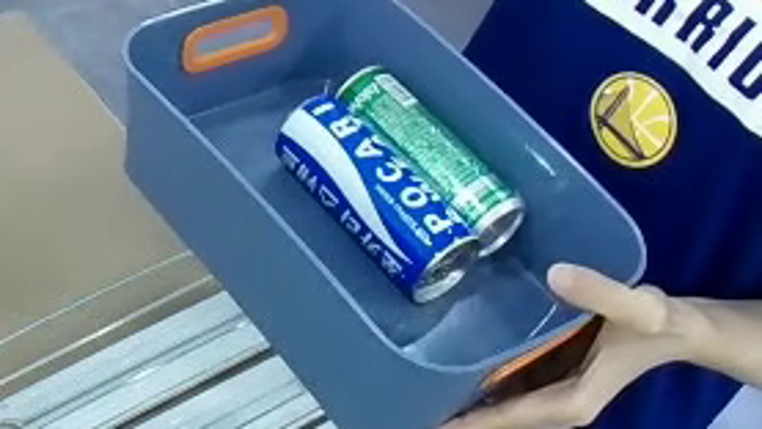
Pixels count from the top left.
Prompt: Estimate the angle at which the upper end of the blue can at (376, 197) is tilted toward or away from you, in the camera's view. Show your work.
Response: Ends: upper (293, 112); lower (456, 283)
Axis, lower to upper (right, down, forward): (-0.63, -0.68, 0.38)
Result: 23° away from me

